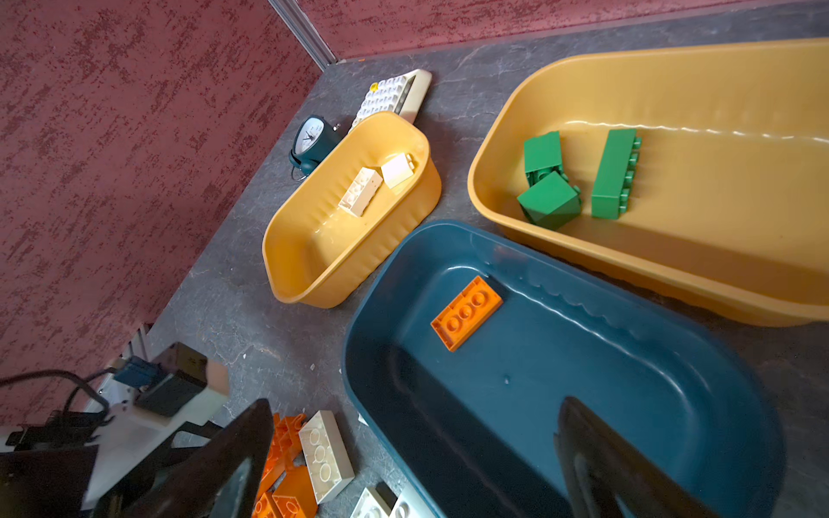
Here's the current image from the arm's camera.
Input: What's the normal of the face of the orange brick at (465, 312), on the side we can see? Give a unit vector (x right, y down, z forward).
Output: (-0.51, -0.40, -0.76)
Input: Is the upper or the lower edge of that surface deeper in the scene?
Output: upper
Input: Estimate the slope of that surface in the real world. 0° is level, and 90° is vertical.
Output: 2°
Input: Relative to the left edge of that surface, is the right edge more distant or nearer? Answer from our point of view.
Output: nearer
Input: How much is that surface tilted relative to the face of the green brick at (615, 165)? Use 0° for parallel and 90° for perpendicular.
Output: 2°
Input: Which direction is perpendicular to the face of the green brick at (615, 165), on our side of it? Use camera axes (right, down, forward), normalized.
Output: (-0.48, -0.42, -0.77)
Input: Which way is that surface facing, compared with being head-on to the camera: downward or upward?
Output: up
